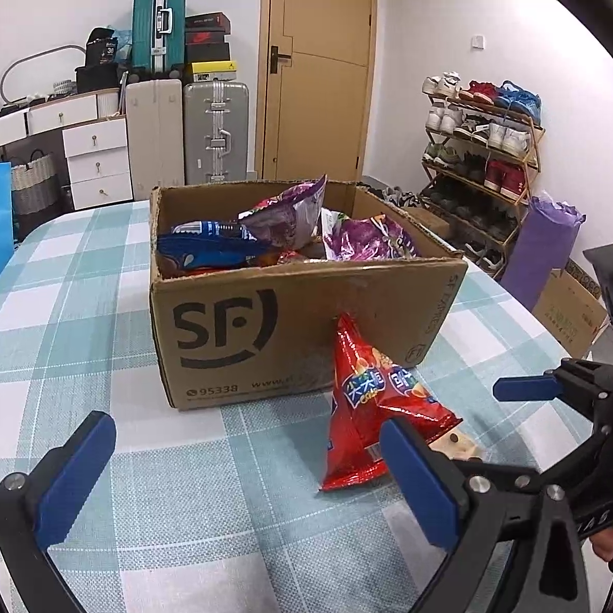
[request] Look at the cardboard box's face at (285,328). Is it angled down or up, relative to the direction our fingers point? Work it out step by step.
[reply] Normal (right, down, forward): [0.34, 0.62, -0.70]
Fingers: [-0.19, -0.21, 0.96]
Result: down
